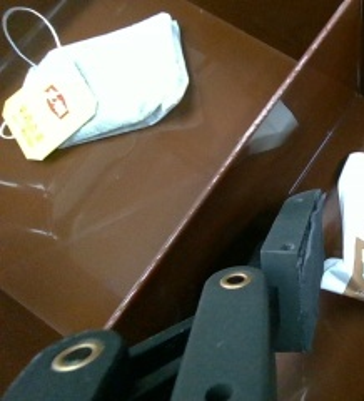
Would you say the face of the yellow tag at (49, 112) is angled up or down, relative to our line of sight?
up
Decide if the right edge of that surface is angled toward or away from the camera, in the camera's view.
toward
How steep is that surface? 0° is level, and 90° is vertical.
7°
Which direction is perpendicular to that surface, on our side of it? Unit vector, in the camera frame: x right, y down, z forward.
x=-0.51, y=-0.13, z=-0.85
